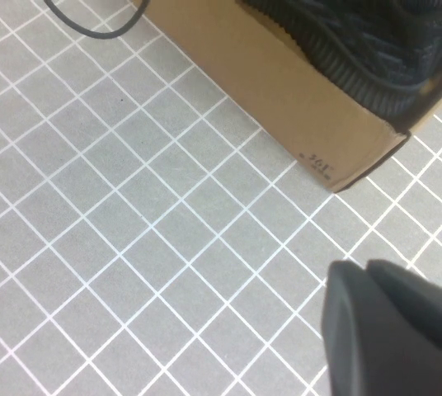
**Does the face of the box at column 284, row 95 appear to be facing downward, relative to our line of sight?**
Yep.

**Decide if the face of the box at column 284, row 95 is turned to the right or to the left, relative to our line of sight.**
To the left.

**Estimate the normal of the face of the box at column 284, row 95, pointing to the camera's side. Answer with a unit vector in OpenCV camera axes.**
(-0.68, 0.63, -0.38)

